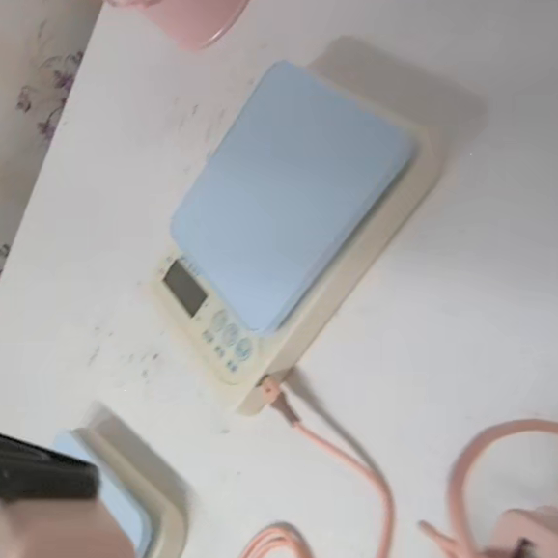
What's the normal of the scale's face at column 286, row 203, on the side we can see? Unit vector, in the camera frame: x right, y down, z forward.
x=-0.60, y=-0.30, z=-0.74

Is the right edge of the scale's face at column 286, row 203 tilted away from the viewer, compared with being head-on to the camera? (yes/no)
No.

